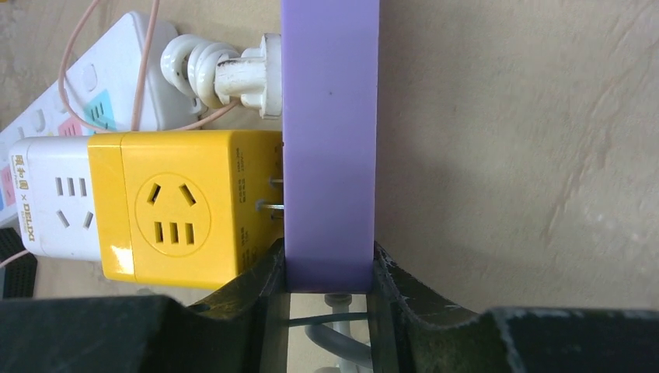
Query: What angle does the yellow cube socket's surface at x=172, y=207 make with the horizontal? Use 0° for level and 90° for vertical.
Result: 18 deg.
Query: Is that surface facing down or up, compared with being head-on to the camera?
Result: Down.
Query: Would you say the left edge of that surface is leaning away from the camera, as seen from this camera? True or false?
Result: True.
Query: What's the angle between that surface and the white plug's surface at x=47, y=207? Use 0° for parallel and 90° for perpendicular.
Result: 2 deg.
